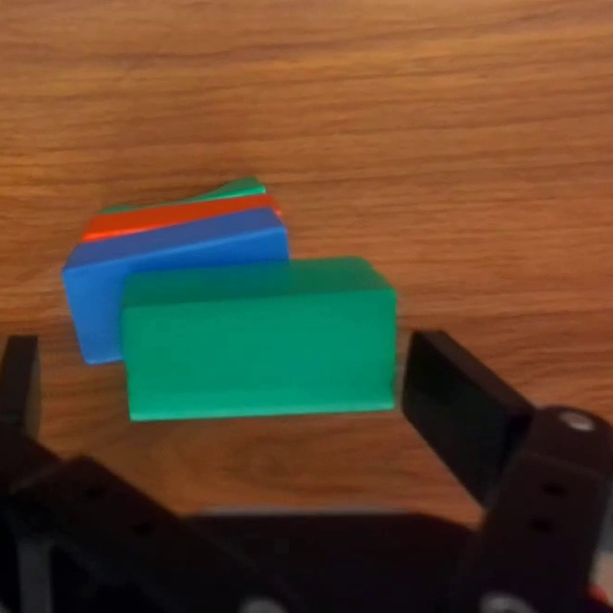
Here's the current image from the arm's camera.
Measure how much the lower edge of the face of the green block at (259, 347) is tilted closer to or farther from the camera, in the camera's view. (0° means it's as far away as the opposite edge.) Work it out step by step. Normal (right, down, forward): [0.04, 0.24, -0.97]
Result: Farther by 18 degrees
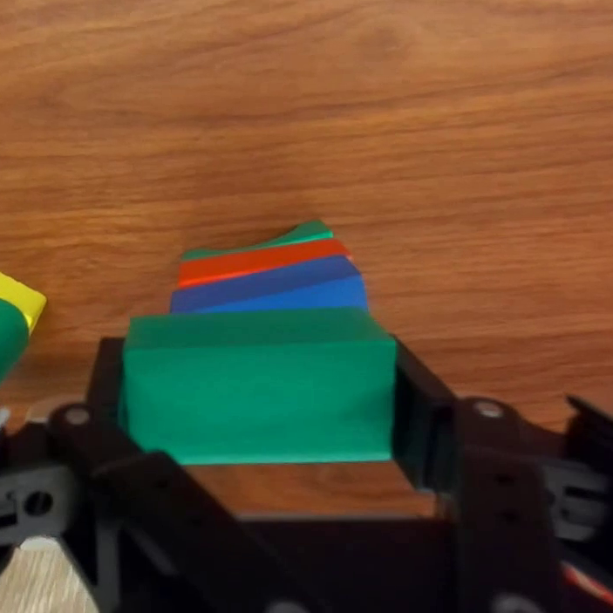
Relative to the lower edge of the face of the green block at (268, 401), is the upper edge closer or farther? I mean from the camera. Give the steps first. Normal (right, down, forward): [0.24, 0.13, -0.96]
Result: Closer
